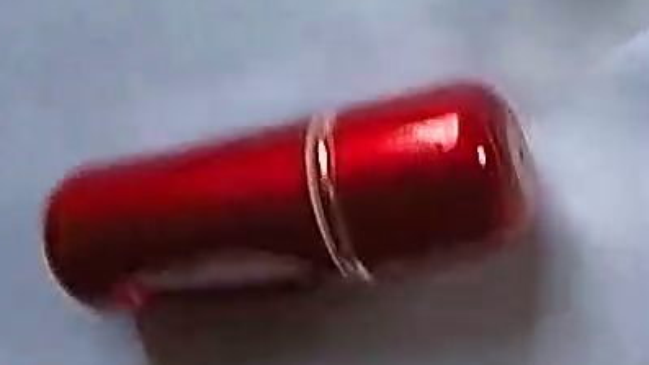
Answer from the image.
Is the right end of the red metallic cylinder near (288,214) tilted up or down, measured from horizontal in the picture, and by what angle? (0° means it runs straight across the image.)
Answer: up by 11°
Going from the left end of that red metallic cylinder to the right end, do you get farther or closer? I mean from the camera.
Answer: closer
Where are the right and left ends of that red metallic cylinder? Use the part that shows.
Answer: (527,158) and (45,249)
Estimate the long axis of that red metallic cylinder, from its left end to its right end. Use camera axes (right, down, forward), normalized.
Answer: x=0.91, y=-0.20, z=-0.37
